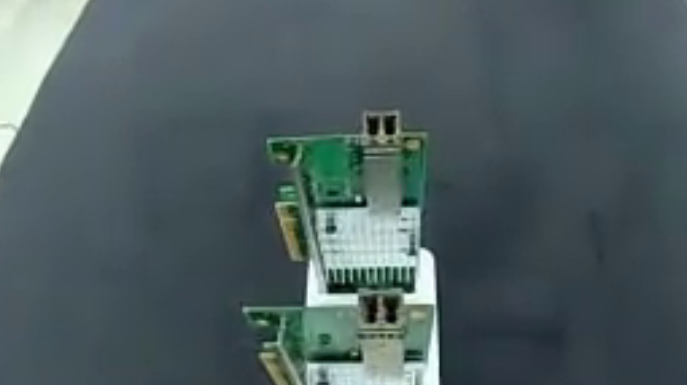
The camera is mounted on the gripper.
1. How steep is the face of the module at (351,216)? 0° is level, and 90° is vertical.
87°
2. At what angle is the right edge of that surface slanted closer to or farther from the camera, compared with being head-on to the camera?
closer to the camera by 5°
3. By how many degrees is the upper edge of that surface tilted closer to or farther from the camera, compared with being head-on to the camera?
closer to the camera by 53°
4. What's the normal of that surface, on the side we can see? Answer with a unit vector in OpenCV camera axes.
x=-0.07, y=0.77, z=-0.63
